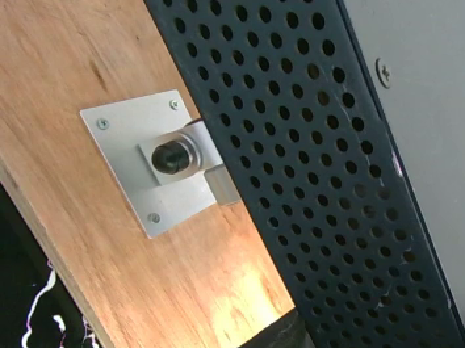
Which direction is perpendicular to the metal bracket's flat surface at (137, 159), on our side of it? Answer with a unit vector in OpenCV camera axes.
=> x=0.73, y=-0.28, z=-0.63
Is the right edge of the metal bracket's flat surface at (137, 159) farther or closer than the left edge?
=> farther
